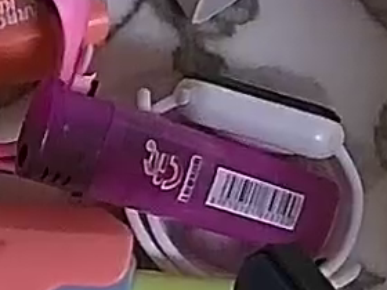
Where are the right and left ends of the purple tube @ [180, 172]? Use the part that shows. [337, 218] and [22, 125]
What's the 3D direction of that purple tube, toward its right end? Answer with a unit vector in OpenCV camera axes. [0.83, 0.26, 0.49]
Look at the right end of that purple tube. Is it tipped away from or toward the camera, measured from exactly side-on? Away
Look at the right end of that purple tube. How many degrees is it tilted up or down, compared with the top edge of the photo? Down by 16 degrees
